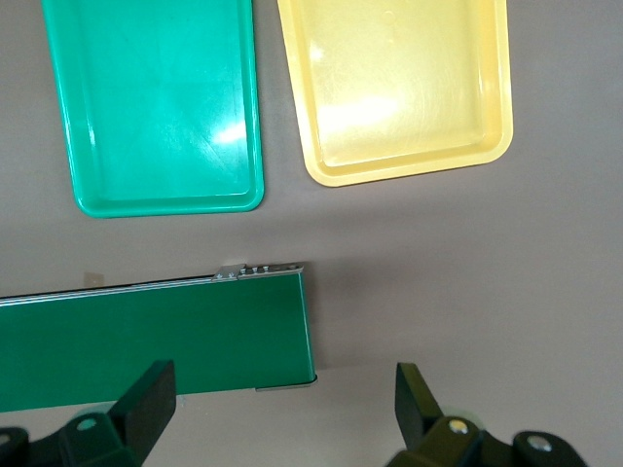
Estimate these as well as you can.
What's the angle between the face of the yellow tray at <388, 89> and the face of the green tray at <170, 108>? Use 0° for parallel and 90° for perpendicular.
0 degrees
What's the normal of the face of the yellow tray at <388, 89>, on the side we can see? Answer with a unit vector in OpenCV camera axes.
(-0.02, 0.19, -0.98)
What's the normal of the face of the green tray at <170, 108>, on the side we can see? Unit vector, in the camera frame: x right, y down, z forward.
(-0.02, 0.18, -0.98)
